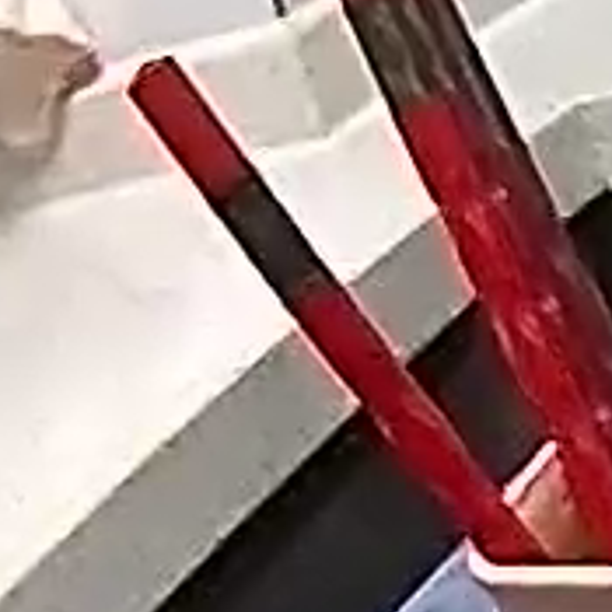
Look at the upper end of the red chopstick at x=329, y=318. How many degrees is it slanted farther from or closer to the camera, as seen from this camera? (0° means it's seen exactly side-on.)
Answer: Closer by 6°
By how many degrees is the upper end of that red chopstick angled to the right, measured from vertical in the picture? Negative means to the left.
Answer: -37
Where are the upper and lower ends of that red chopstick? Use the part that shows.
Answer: x=142, y=63 and x=526, y=570
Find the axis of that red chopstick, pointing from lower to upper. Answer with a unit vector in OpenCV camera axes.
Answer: [-0.63, -0.77, -0.08]
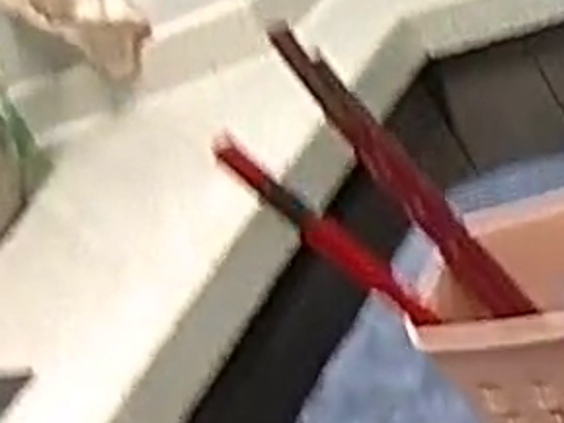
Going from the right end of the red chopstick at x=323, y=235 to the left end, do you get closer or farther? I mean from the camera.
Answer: Closer
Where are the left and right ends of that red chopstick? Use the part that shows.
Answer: x=214, y=142 and x=435, y=324
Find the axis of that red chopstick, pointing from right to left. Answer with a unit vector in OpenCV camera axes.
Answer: [-0.76, -0.62, -0.18]
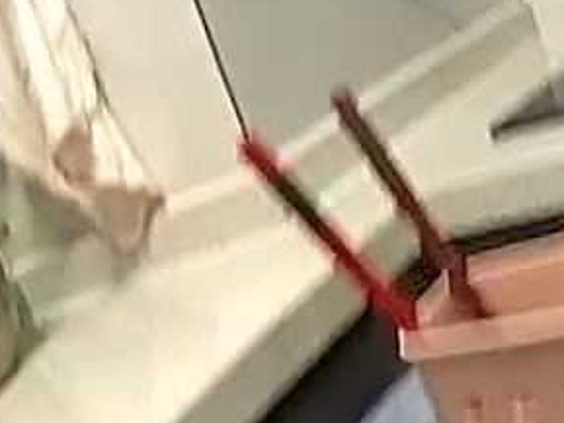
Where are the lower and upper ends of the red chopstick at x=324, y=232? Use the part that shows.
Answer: x=412, y=329 and x=238, y=135
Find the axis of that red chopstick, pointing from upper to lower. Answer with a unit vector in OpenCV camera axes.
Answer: [0.68, 0.73, -0.02]
